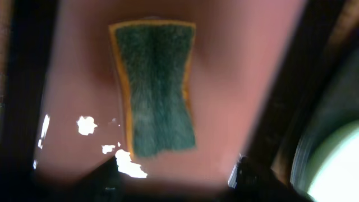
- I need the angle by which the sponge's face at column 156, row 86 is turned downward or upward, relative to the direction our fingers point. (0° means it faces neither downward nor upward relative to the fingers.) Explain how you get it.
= Normal (right, down, forward): x=0.16, y=0.34, z=-0.93
Fingers: x=0.01, y=-0.44, z=0.90
Result: upward by 6 degrees
